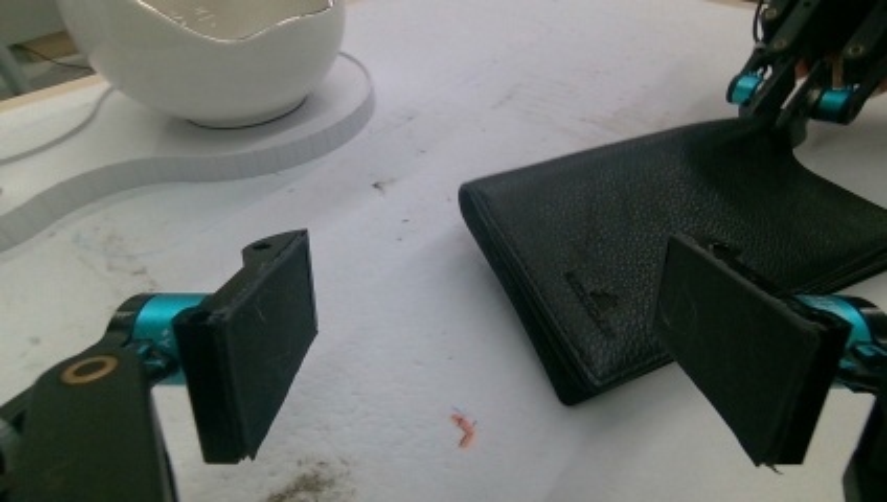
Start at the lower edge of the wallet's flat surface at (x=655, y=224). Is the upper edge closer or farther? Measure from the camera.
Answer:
farther
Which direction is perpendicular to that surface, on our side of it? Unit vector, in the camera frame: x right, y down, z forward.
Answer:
x=0.06, y=-0.62, z=-0.78
